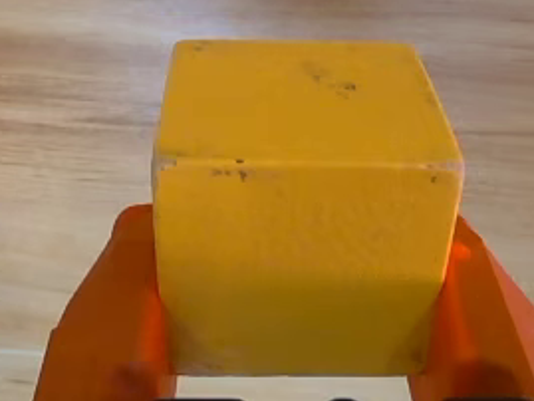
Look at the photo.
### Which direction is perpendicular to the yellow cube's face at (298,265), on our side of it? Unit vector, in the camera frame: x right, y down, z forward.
[0.03, 0.53, -0.85]

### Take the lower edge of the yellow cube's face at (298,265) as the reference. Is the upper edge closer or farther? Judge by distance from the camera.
closer

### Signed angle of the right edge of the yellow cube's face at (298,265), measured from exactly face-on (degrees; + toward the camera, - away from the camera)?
-4

